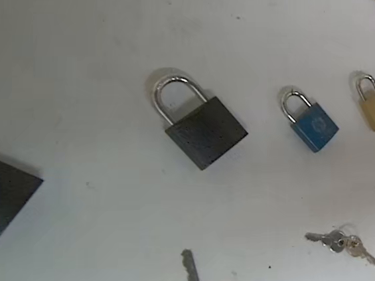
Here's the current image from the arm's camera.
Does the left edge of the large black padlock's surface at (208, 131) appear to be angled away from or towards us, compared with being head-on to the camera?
towards us

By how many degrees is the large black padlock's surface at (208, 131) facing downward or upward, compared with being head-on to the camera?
upward by 10°

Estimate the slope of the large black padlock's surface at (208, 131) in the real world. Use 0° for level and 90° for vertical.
2°

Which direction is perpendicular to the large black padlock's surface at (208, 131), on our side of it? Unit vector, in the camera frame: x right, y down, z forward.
x=0.24, y=-0.15, z=-0.96

